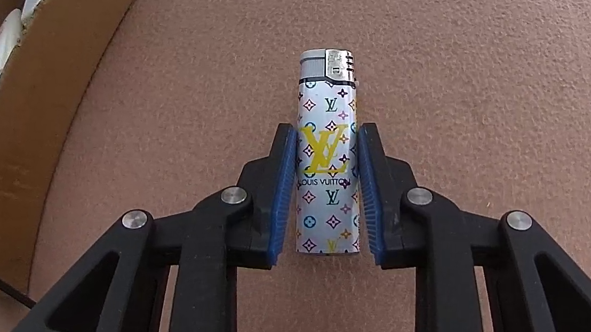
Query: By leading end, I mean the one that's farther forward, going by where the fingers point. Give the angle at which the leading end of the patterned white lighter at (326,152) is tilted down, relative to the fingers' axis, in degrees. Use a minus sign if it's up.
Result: -45
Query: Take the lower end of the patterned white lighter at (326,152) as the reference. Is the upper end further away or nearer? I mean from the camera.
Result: further away
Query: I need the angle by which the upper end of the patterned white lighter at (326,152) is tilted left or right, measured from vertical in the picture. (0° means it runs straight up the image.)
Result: left by 2°
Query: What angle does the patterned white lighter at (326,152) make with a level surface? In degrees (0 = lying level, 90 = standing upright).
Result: 1°
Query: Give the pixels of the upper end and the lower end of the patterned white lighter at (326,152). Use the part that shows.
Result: (323,49) and (329,254)
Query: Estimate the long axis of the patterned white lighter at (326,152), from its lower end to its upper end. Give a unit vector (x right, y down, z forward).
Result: (0.00, -0.99, 0.17)
